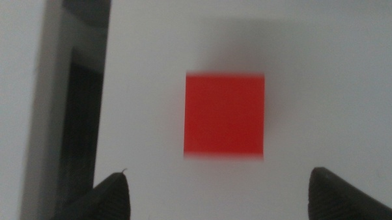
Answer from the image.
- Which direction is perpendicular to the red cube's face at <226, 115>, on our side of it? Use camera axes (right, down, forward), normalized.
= (-0.03, -0.05, -1.00)
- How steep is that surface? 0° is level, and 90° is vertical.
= 2 deg
